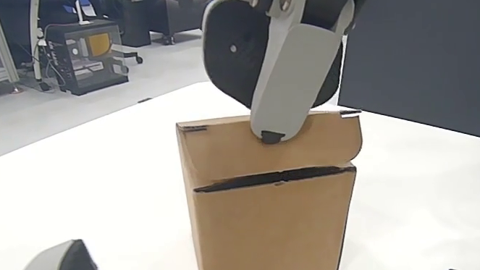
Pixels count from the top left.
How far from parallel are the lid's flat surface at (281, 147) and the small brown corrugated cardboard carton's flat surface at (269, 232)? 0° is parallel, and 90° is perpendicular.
11°
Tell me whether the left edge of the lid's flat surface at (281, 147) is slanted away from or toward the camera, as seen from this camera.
Toward
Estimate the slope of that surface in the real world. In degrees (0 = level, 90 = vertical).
76°
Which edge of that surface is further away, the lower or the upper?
Lower
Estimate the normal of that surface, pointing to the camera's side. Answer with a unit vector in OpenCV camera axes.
(0.19, 0.12, -0.97)
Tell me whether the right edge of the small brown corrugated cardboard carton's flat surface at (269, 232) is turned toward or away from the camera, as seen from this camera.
Away
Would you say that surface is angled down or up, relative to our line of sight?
Down
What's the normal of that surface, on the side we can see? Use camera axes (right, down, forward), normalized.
(0.19, 0.31, -0.93)
